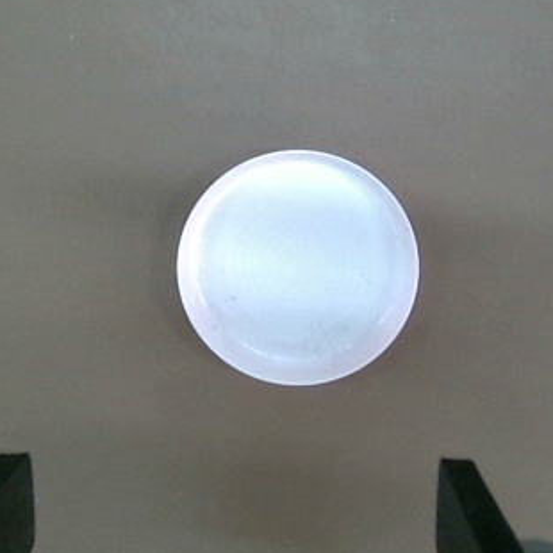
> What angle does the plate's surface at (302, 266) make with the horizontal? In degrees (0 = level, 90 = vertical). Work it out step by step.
Normal (right, down, forward): (-0.05, 0.26, -0.96)
Up: (-0.04, 0.24, -0.97)
Result: 1°.
